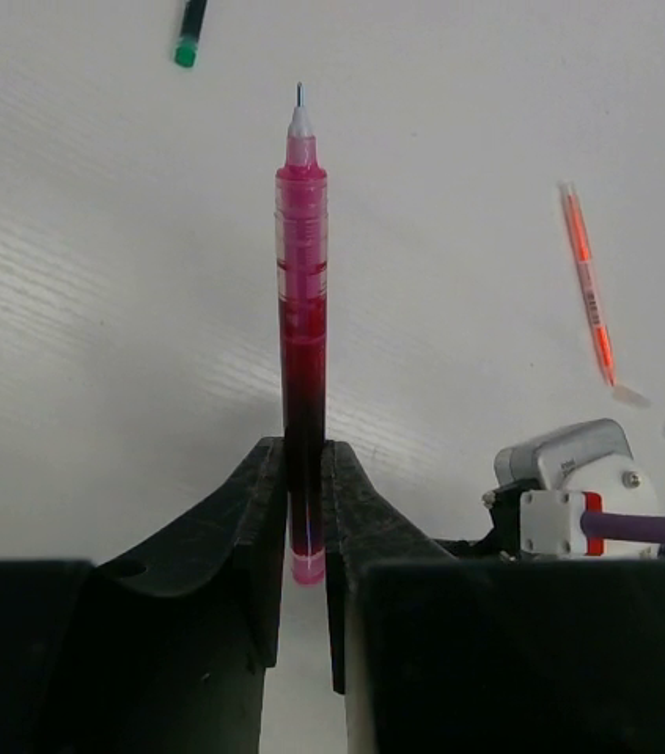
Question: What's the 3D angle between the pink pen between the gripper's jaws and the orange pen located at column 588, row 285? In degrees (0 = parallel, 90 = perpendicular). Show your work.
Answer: Ends: upper column 303, row 84; lower column 303, row 583
Axis, lower to upper (right, down, forward): (0.02, -0.86, -0.52)
Other ends: upper column 566, row 183; lower column 610, row 386
Other axis, lower to upper: (-0.27, -0.95, -0.13)
Result: 29 deg

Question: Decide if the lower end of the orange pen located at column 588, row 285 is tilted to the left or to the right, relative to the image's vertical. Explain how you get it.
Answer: Ends: lower column 610, row 386; upper column 566, row 183
Result: right

